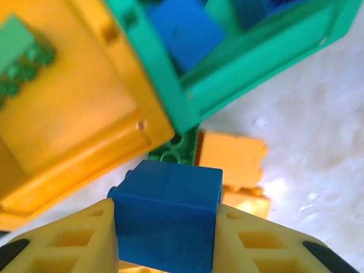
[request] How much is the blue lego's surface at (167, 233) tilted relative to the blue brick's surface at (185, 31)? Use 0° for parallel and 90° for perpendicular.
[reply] 18 deg
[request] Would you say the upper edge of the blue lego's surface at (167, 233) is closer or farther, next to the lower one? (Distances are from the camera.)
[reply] Closer
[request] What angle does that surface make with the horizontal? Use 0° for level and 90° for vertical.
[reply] 17 deg
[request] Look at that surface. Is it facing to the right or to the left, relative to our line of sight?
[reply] To the left
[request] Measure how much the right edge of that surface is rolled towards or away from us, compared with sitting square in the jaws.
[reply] 12 deg towards us
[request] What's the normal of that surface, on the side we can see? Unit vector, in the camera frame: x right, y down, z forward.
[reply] (-0.15, 0.26, -0.95)
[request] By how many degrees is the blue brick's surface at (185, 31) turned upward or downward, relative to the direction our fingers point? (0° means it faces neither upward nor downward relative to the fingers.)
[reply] 21 deg upward
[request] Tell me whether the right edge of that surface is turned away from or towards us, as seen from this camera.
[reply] Away from us
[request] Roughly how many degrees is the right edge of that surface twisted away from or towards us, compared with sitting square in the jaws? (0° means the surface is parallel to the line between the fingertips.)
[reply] 4 deg away from us
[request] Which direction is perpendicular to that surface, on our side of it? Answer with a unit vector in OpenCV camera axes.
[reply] (0.13, 0.13, -0.98)
